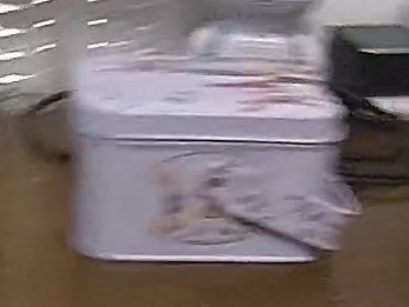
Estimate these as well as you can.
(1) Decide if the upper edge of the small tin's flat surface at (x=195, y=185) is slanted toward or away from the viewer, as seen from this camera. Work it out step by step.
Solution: Normal (right, down, forward): x=0.13, y=0.33, z=-0.94
Result: Toward the viewer
